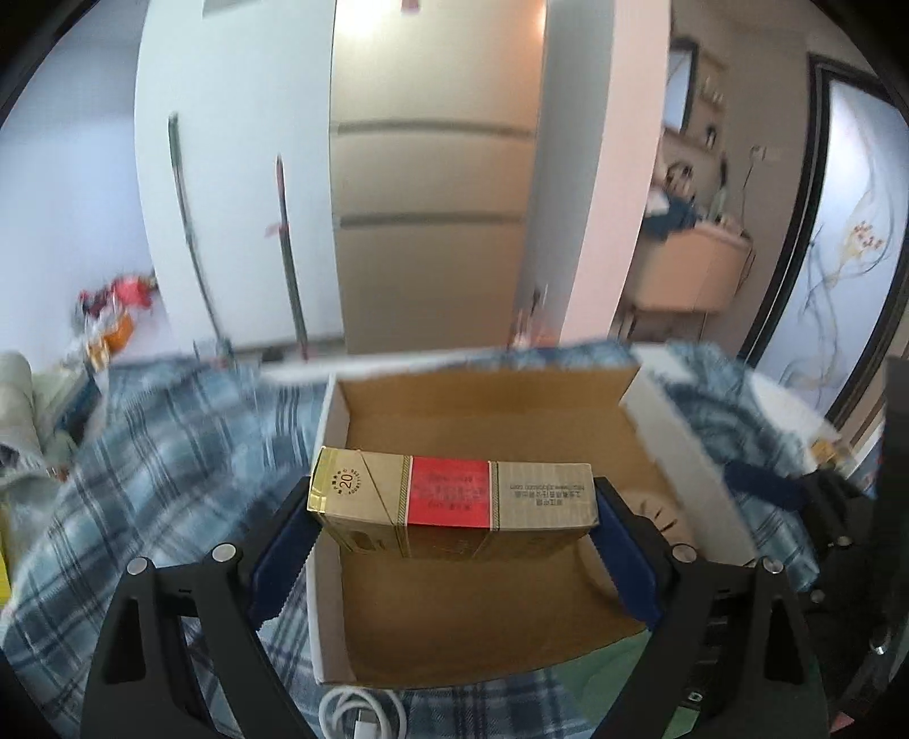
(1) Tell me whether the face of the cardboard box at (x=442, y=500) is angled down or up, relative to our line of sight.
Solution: Up.
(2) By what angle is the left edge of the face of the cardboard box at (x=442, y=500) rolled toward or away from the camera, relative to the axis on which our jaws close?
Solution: Toward the camera by 4 degrees.
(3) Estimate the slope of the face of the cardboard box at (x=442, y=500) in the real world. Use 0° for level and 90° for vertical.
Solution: 12 degrees.
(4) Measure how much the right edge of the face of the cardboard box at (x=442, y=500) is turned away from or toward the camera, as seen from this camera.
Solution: Away from the camera by 4 degrees.
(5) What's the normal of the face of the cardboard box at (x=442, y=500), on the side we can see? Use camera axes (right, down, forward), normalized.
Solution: (0.09, -0.62, -0.78)
